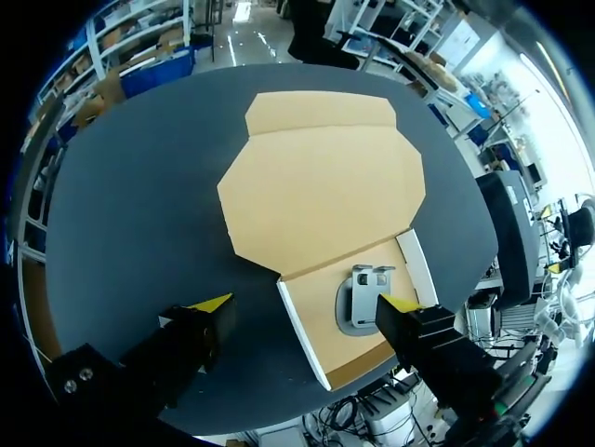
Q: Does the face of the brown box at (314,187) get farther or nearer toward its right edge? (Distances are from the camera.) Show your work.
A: Normal (right, down, forward): x=0.35, y=0.17, z=-0.92
Result: Farther.
